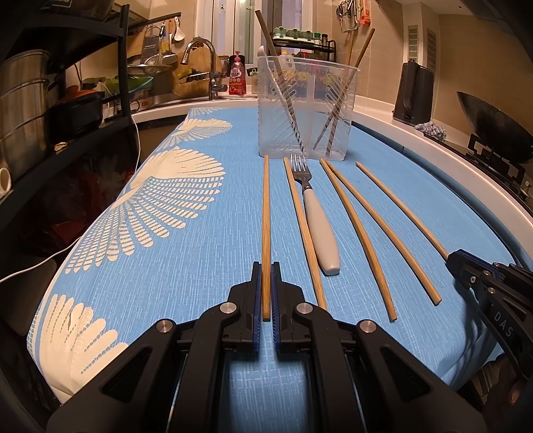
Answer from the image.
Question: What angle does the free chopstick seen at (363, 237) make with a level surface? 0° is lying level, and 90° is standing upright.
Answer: 0°

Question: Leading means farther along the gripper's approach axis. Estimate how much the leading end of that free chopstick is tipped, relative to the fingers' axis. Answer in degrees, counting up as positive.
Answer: 21

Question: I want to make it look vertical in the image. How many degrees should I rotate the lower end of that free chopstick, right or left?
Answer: turn it left by 24°

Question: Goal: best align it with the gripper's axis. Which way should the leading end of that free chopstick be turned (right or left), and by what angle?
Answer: turn it left by 2°

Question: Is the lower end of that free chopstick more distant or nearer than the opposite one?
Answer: nearer

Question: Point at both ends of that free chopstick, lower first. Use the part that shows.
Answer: (395, 320) and (321, 158)

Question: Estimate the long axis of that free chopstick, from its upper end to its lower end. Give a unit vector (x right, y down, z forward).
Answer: [-0.03, 0.60, -0.80]

